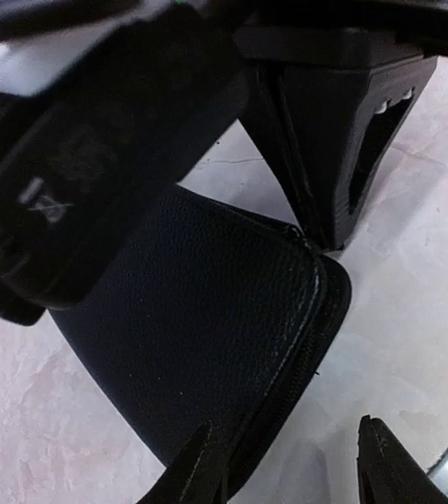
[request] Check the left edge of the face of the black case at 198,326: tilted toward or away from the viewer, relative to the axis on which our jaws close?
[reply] Away
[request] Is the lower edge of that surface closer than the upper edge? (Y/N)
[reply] Y
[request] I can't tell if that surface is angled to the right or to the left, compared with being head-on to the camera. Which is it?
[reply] Left
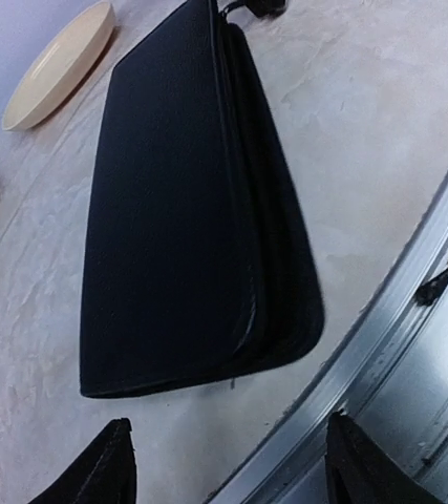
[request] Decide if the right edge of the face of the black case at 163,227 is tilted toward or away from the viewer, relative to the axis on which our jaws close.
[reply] Toward
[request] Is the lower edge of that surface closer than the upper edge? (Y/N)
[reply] Y
